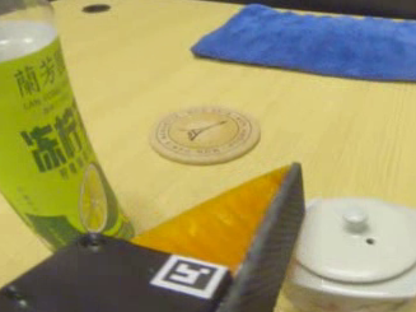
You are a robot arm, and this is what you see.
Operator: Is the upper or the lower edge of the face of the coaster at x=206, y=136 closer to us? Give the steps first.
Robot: Normal (right, down, forward): [-0.13, -0.79, -0.60]
Result: the lower edge
